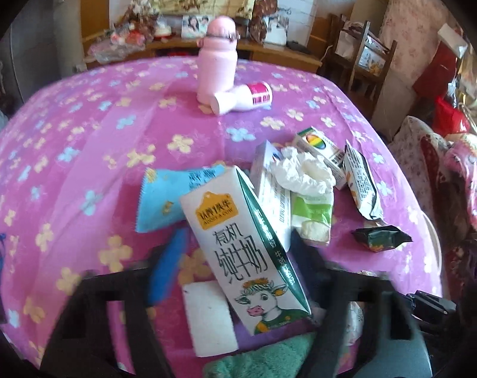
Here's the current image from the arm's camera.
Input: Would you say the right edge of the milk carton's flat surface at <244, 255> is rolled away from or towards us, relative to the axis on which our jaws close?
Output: towards us
